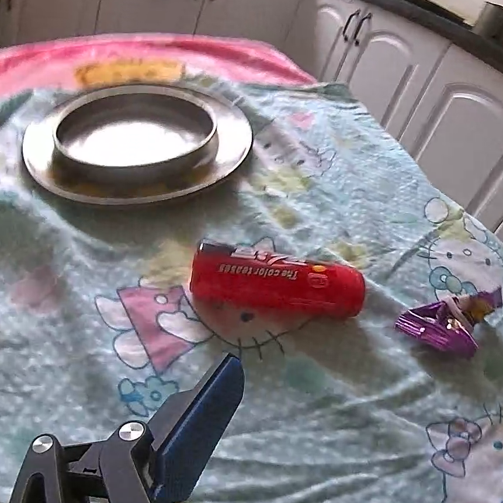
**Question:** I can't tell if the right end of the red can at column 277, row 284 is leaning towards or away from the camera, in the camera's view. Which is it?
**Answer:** Away

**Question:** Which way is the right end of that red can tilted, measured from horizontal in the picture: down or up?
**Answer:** Down

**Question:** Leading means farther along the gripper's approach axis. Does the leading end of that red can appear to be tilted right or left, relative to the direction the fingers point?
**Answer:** Right

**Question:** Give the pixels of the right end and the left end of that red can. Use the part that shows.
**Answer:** column 365, row 298 and column 191, row 270

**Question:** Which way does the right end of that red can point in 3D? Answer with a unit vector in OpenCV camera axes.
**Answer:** x=0.98, y=0.18, z=0.10

